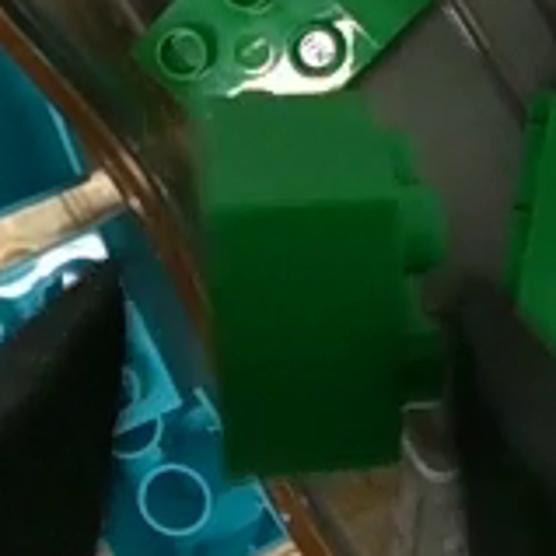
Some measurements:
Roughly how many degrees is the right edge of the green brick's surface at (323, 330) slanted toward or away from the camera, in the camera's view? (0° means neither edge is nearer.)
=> toward by 1 deg
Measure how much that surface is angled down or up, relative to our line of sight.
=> down by 20 deg
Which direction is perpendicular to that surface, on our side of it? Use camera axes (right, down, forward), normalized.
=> x=-0.05, y=0.30, z=-0.95
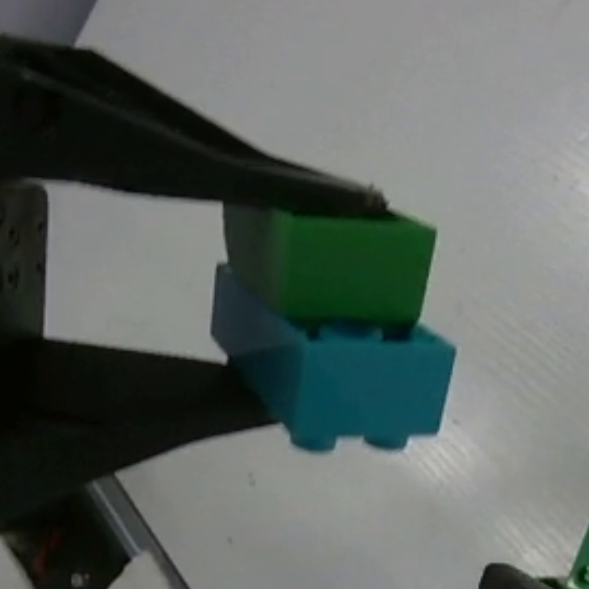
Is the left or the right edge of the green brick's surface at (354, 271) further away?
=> right
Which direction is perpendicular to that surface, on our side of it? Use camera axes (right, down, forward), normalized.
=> x=0.29, y=0.21, z=-0.93
